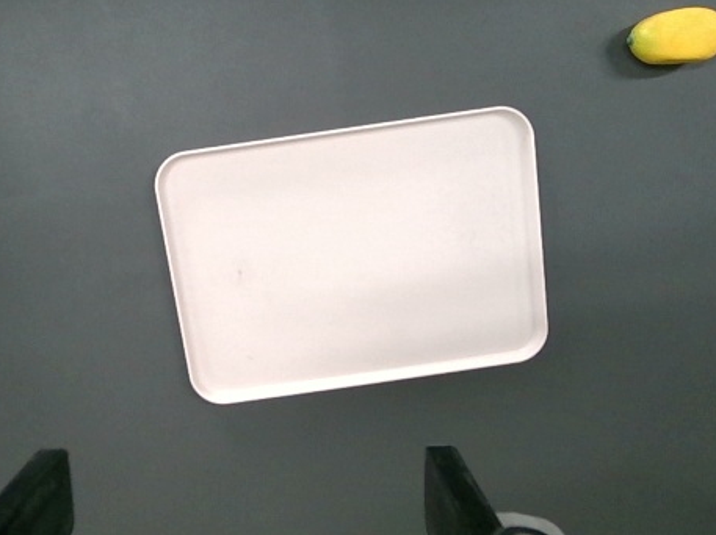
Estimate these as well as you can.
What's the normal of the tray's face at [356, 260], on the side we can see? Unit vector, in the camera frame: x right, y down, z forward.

x=0.12, y=0.20, z=-0.97

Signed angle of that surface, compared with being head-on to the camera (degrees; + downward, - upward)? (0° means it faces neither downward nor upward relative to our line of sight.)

11

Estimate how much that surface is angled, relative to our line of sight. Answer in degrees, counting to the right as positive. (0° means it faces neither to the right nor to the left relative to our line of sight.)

7

